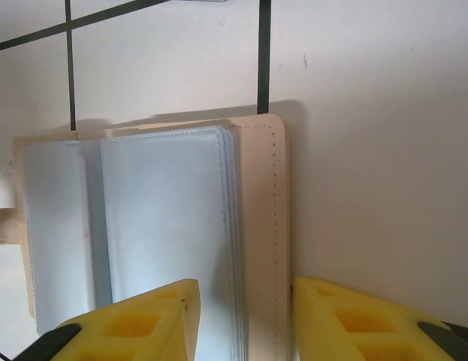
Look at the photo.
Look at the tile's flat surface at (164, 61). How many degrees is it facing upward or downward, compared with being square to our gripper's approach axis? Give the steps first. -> Normal (right, down, forward): [-0.50, 0.09, -0.86]
Fingers: [0.02, -0.44, 0.90]
Result: 21 degrees up
